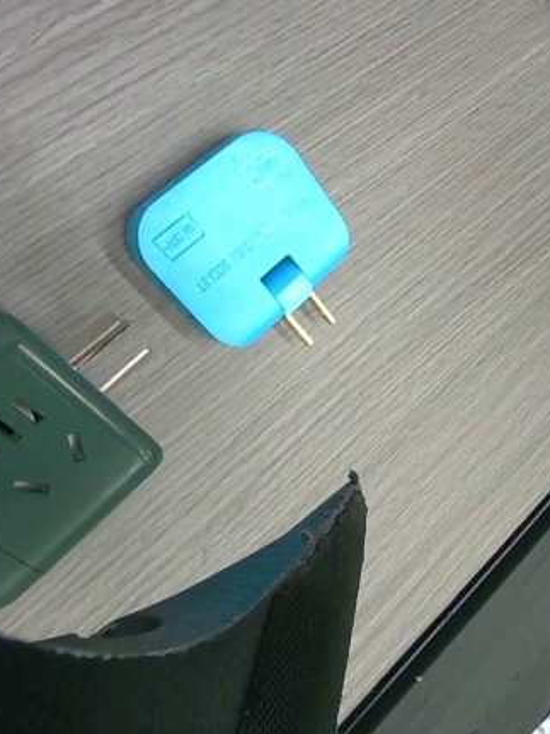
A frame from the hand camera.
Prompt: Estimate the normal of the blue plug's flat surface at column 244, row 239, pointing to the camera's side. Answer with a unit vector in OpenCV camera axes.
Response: [0.38, 0.14, -0.91]

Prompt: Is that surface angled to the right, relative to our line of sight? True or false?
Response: true

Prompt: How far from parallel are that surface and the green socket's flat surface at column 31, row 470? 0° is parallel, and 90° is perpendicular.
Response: 2 degrees

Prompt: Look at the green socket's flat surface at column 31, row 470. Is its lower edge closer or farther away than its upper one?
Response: farther away

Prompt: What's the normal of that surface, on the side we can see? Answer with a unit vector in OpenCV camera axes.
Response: [0.39, 0.11, -0.91]

